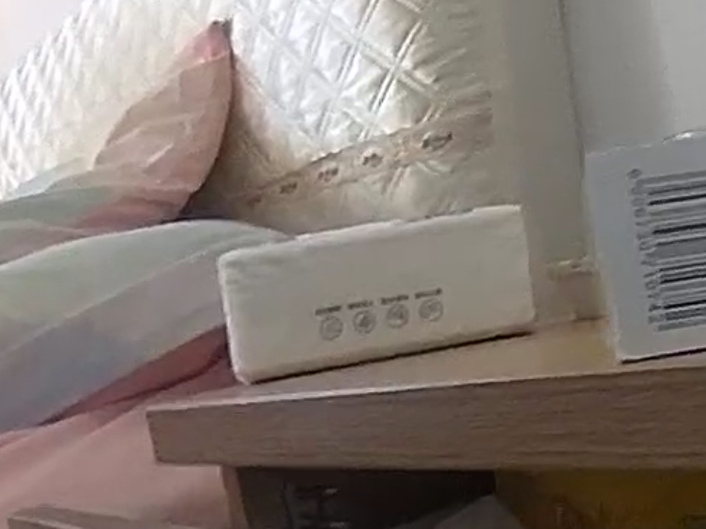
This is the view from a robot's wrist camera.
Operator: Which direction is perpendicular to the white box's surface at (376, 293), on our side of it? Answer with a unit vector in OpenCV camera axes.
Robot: (-0.05, -0.08, -1.00)
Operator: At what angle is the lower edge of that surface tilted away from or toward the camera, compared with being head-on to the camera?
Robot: 3° toward the camera
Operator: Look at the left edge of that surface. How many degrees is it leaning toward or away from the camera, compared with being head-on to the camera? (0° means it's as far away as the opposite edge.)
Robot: 1° away from the camera
